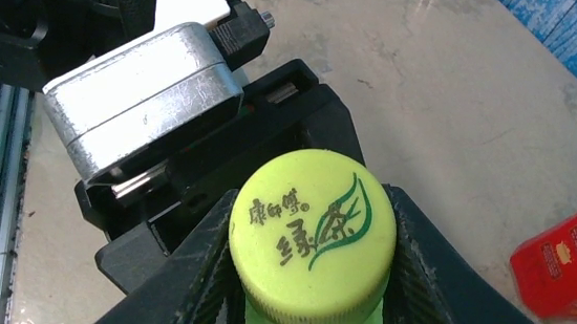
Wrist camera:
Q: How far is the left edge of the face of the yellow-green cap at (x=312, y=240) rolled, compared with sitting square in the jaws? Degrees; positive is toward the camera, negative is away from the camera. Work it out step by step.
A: Normal (right, down, forward): x=0.02, y=-0.50, z=-0.87
Line between the fingertips: x=1.00, y=0.00, z=-0.07
Result: 4
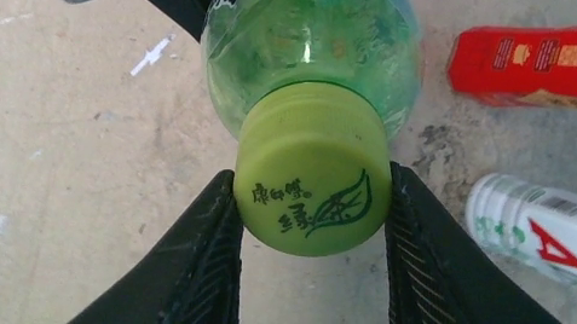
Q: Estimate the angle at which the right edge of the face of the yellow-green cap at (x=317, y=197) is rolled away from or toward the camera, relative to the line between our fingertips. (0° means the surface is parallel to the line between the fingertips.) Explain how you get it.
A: Normal (right, down, forward): x=-0.01, y=0.59, z=-0.81
Line between the fingertips: x=1.00, y=0.00, z=-0.06
Result: 2 degrees away from the camera.
